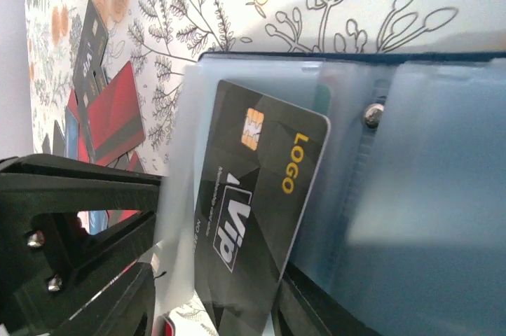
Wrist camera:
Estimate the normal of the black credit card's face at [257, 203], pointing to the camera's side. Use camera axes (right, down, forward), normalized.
(-0.72, 0.05, -0.70)
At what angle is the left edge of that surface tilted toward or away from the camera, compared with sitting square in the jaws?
Away by 52 degrees
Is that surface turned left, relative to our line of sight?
Yes
